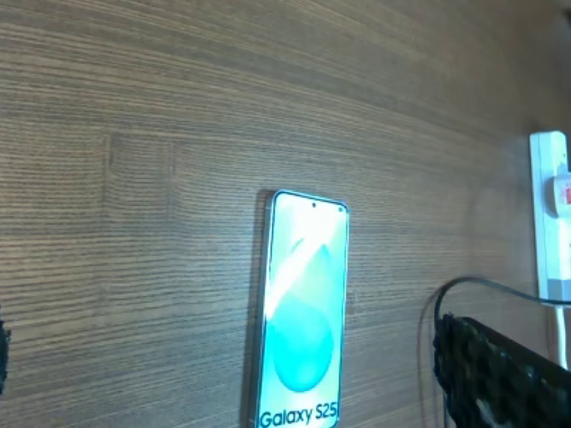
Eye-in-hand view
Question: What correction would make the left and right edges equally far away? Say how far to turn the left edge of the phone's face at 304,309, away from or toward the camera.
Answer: Turn it 44° away from the camera.

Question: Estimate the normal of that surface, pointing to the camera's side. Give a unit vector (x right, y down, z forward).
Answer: [0.66, -0.03, -0.75]

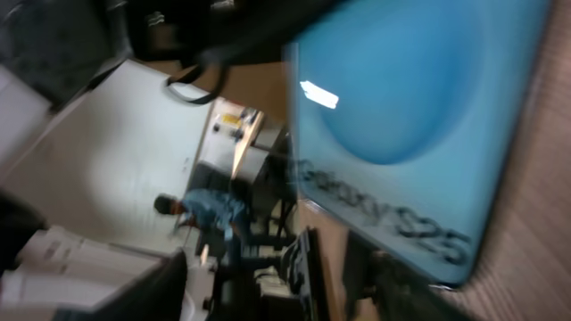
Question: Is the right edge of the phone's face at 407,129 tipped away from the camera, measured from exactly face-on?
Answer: No.

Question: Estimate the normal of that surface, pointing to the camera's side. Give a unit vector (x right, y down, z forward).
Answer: [-0.81, 0.24, -0.54]

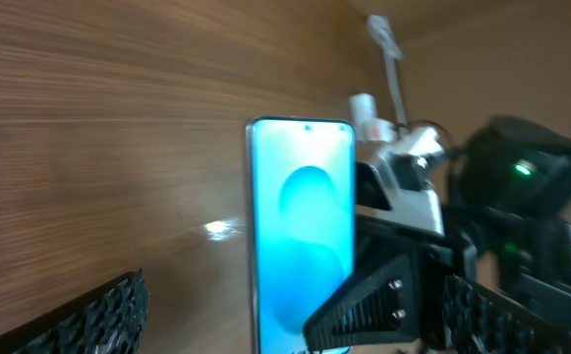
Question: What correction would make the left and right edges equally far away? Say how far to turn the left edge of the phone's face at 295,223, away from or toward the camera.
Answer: Turn it 26° away from the camera.

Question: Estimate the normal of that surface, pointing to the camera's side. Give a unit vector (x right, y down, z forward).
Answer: [0.39, 0.16, -0.91]

